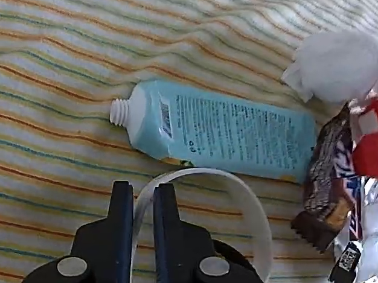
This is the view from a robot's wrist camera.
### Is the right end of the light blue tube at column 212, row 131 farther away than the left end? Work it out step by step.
Ends: right column 312, row 155; left column 111, row 106
Axis, left to right (right, down, forward): [0.85, 0.20, 0.48]
Result: Yes.

